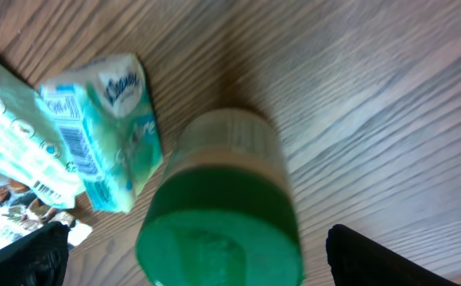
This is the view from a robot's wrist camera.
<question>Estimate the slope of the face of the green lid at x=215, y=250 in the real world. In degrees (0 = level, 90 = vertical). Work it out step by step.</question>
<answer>Normal (right, down, forward): [0.01, 0.31, -0.95]
Up: [-0.06, 0.51, -0.86]
Result: 13 degrees</answer>
